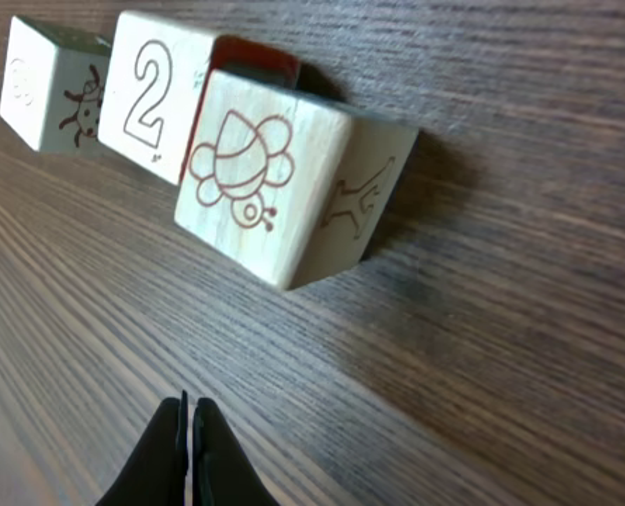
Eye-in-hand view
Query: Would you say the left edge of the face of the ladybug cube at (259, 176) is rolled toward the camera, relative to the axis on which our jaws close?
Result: no
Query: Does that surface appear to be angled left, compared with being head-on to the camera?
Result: yes
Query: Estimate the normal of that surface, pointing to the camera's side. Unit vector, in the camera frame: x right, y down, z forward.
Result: [-0.49, 0.13, -0.86]
